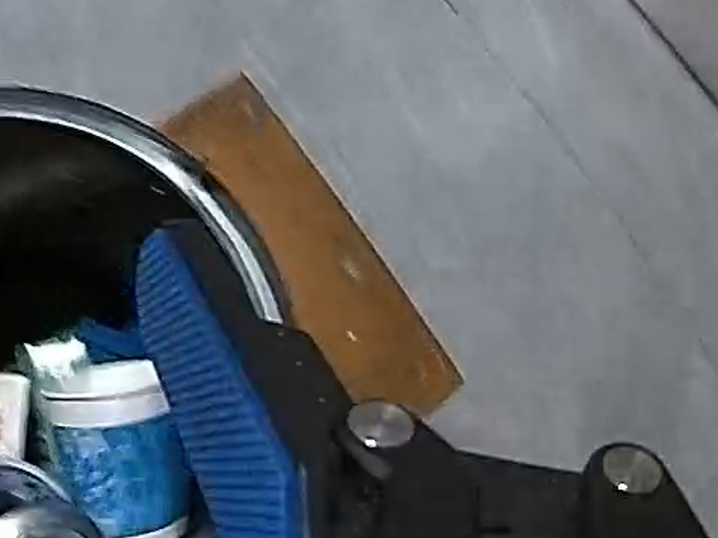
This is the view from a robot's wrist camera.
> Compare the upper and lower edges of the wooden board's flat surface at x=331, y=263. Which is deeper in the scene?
Upper
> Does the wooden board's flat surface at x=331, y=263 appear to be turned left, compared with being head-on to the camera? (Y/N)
N
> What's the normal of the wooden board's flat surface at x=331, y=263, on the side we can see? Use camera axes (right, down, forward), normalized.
(0.18, -0.24, -0.95)
